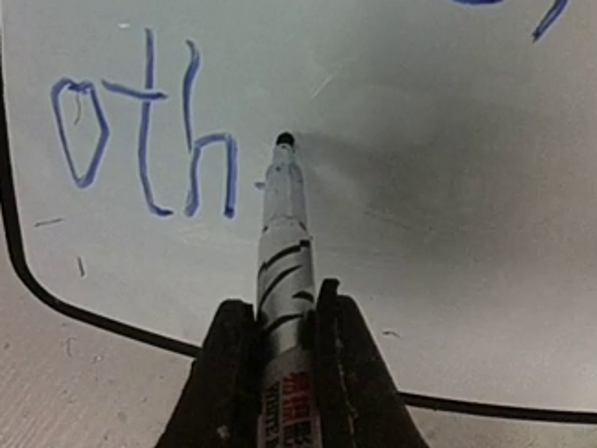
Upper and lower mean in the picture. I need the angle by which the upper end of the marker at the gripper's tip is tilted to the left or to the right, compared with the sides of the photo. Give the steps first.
Ends: upper (x=283, y=133); lower (x=288, y=447)
Result: To the left by 1 degree
